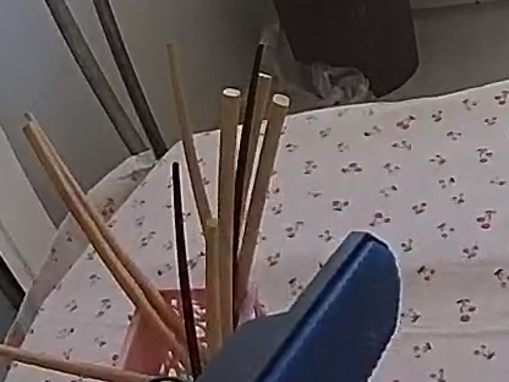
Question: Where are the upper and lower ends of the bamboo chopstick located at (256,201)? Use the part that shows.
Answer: (283,93) and (236,310)

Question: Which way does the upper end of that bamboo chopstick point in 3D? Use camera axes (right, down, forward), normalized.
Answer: (0.20, -0.78, -0.59)

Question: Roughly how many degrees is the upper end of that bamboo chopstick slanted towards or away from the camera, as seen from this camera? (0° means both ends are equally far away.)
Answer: 38° towards

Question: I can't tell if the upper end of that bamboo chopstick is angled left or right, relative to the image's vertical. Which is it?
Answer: Right

